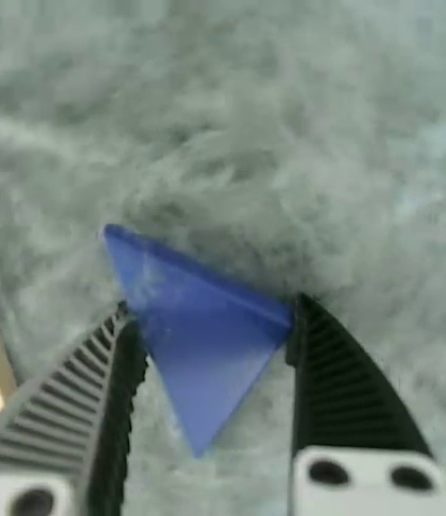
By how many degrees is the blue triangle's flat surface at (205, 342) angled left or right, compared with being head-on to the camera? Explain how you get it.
Normal (right, down, forward): x=-0.05, y=0.37, z=-0.93
Result: 6° left.

